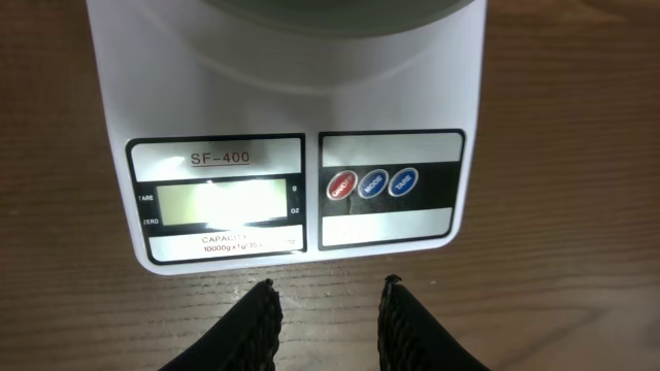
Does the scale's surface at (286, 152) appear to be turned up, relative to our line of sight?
no
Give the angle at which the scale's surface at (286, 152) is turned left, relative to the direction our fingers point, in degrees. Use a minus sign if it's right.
-12
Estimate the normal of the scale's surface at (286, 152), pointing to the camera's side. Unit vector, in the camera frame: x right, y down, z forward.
[0.20, 0.32, -0.93]
